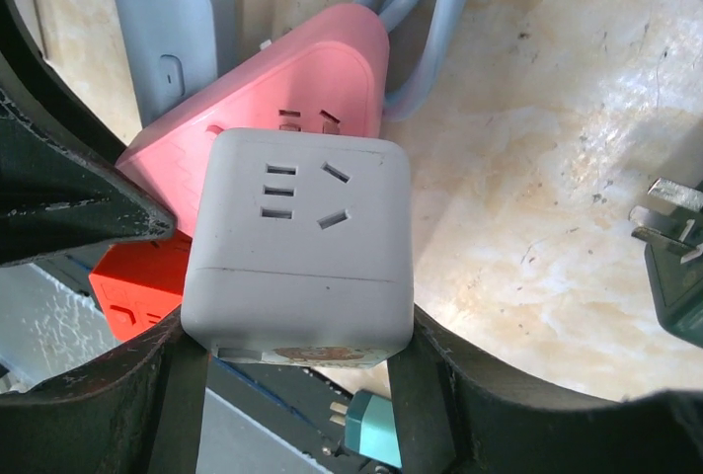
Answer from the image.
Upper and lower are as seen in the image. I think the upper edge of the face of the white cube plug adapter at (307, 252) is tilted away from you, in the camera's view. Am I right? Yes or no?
Yes
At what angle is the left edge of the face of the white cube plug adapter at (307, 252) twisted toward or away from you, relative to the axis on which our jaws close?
2° toward
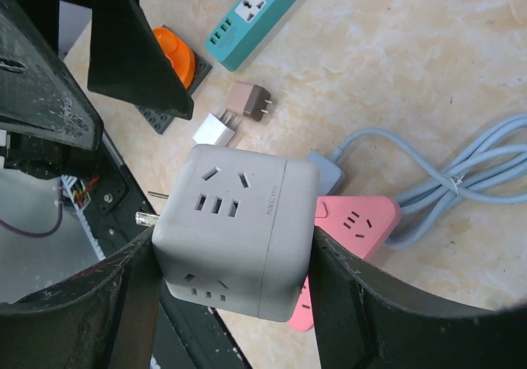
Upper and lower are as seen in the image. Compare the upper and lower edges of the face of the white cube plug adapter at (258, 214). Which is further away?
Upper
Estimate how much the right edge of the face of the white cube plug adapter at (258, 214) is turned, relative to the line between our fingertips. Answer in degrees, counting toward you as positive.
0
